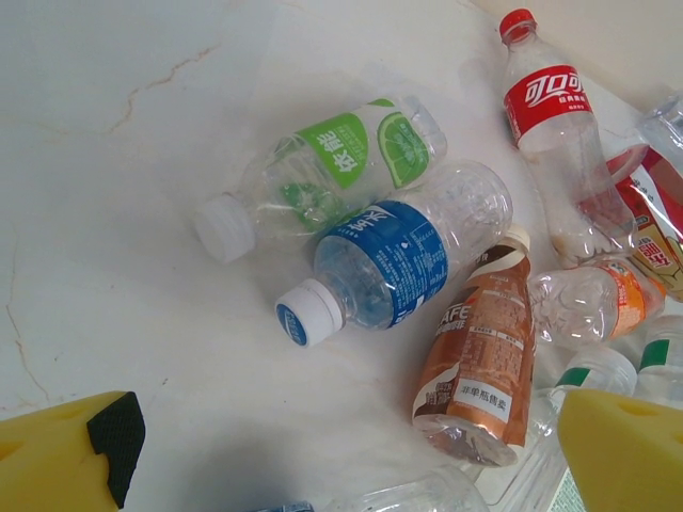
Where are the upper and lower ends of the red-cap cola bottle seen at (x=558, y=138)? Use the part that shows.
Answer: (x=512, y=11) and (x=600, y=260)
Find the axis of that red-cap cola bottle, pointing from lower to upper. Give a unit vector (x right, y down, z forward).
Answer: (-0.17, -0.95, 0.27)
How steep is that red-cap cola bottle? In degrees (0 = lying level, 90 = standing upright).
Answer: 1 degree
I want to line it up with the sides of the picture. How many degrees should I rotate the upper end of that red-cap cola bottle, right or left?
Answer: turn it 20 degrees right
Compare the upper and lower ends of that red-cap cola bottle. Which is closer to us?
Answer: the lower end
